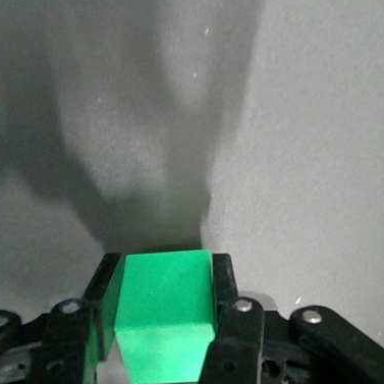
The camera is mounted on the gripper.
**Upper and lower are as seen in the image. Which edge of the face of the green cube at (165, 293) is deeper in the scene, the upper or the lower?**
Upper.

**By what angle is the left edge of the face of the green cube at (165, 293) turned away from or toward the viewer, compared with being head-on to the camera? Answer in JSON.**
{"direction": "away", "degrees": 4}

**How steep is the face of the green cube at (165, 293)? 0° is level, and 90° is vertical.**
86 deg.

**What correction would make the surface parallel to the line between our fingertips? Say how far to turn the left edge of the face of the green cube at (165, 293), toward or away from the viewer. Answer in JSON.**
{"turn": "none", "degrees": 0}

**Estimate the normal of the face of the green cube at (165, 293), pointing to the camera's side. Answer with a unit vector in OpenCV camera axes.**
x=-0.01, y=-0.75, z=-0.67

